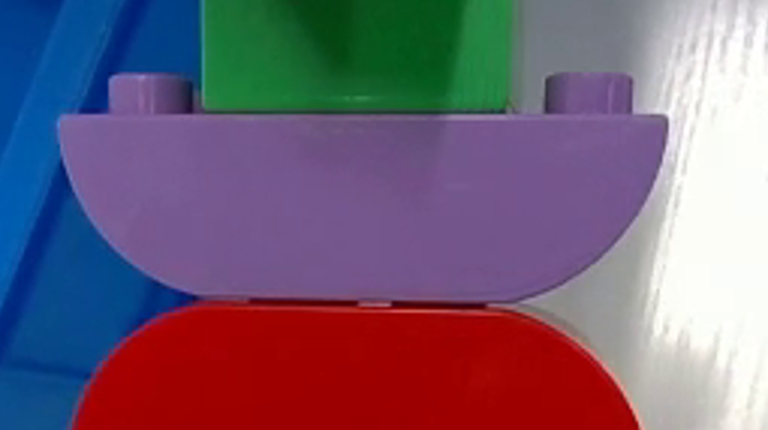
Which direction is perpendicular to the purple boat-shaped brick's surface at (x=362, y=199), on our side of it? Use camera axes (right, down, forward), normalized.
[-0.15, 0.03, -0.99]
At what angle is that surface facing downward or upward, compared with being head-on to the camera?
1 deg down
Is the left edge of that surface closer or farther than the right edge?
Farther
